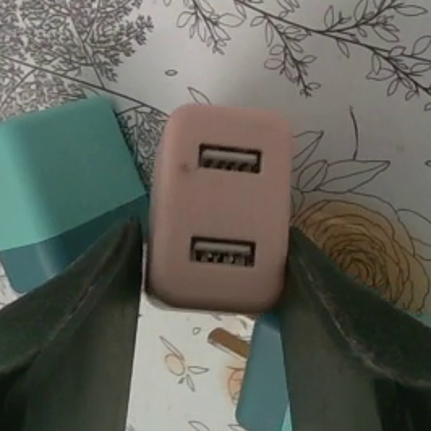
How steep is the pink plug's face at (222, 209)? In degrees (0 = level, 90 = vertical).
48 deg
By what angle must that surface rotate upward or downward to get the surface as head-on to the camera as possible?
Turn it down by 3 deg
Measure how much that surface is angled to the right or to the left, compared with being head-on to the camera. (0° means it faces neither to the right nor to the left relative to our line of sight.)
Right by 8 deg
